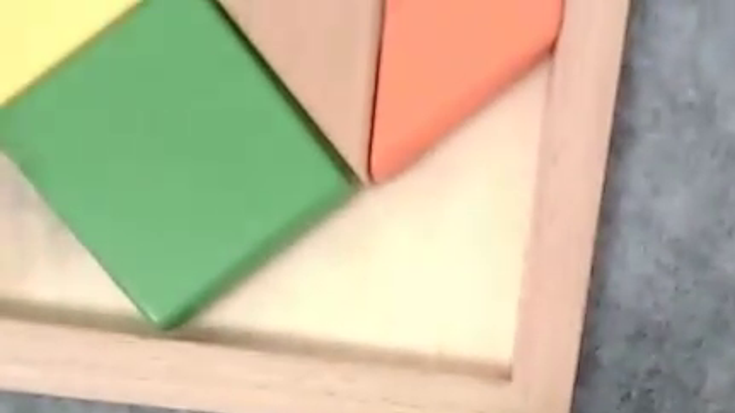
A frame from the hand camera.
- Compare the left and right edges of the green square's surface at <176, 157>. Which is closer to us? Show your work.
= Normal (right, down, forward): (-0.12, -0.13, -0.98)
Result: right
